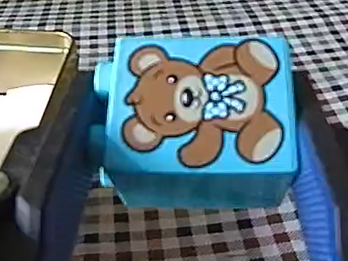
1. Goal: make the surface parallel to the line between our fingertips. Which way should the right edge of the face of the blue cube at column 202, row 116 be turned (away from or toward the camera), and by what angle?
turn it away from the camera by 4°
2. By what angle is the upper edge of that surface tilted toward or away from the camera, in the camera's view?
away by 23°
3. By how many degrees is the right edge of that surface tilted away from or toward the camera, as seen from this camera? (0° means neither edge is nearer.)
toward by 2°
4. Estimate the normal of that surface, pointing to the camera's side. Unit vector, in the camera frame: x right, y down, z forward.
[-0.07, -0.36, -0.93]
